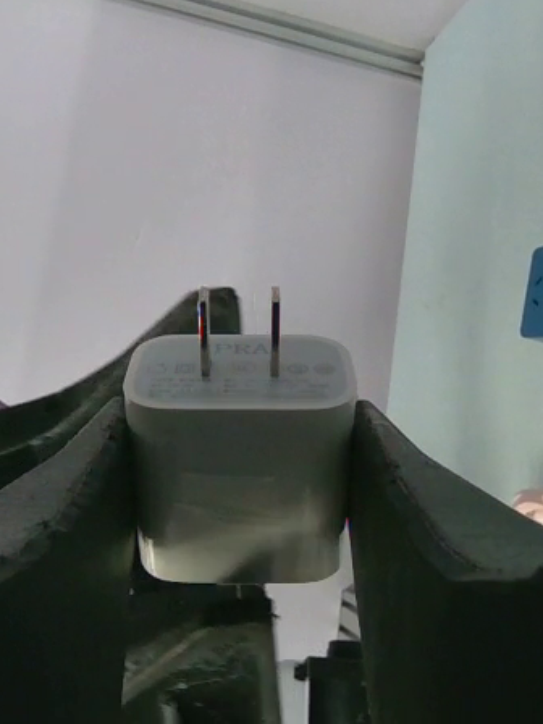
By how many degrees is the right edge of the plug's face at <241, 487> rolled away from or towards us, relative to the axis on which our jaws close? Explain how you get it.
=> Normal (right, down, forward): x=0.01, y=0.48, z=-0.88
Line between the fingertips: x=1.00, y=-0.01, z=0.02
Result: 1 degree towards us
